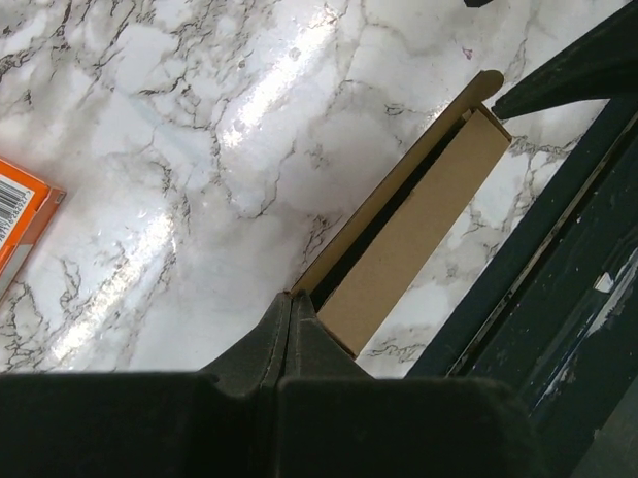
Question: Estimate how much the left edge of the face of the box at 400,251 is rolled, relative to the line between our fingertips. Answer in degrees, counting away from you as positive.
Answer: -25

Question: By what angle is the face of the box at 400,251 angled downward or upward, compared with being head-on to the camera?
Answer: 0°

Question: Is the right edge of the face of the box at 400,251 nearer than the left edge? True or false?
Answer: False

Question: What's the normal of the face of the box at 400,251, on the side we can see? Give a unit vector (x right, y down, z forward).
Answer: (0.44, -0.03, -0.90)

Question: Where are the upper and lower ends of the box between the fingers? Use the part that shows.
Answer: 511,79 and 322,332

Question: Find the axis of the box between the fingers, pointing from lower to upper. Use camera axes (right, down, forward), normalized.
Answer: (0.60, -0.74, 0.30)

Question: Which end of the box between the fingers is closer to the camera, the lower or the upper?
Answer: Lower

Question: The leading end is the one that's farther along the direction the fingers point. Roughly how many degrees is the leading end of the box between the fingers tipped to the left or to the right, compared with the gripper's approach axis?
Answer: 40° right

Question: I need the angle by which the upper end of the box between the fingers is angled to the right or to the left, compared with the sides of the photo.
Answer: 37° right

